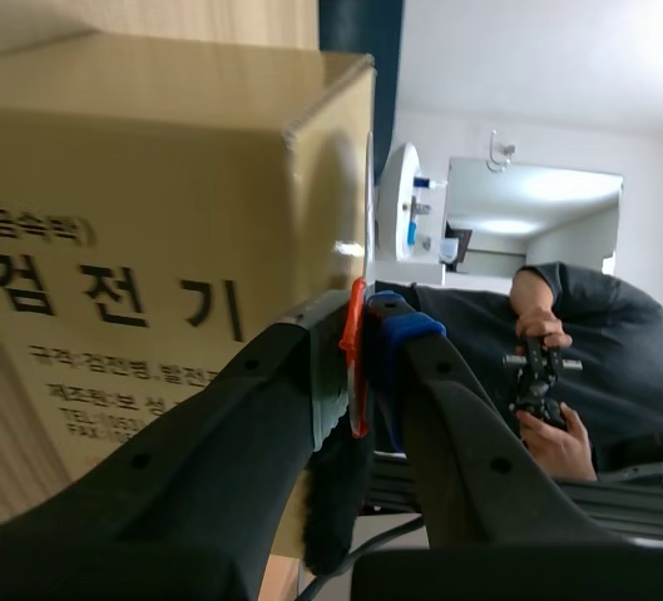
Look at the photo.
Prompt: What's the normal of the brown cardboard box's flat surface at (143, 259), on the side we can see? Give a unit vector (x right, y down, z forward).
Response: [-0.26, 0.56, -0.78]

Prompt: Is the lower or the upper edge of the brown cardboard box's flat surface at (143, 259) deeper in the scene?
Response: lower

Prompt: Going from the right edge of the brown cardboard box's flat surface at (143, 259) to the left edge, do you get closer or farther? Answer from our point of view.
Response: farther

